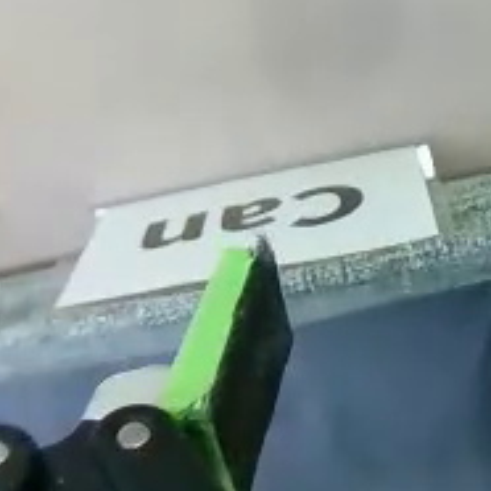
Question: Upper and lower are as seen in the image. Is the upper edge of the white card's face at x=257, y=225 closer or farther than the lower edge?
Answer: Farther.

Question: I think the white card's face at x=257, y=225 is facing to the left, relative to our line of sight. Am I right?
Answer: Yes.

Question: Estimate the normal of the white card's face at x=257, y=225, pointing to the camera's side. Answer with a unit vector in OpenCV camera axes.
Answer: (-0.27, -0.90, -0.35)

